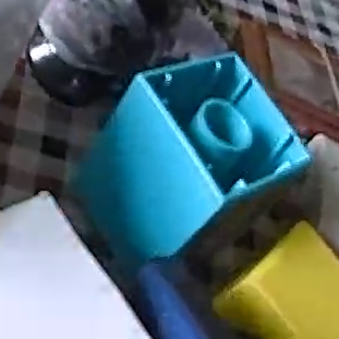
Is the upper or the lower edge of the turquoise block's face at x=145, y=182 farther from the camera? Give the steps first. Normal (right, down, forward): x=-0.70, y=0.28, z=-0.66
Result: the lower edge
